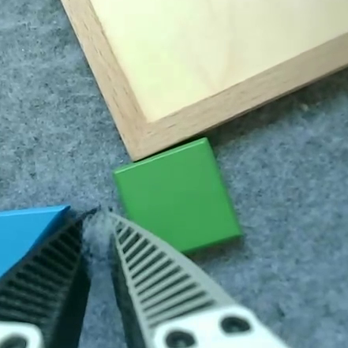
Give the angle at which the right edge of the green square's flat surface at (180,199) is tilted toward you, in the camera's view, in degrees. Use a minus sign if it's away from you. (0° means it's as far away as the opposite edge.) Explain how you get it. Normal (right, down, forward): x=-0.03, y=-0.04, z=-1.00
Result: 1
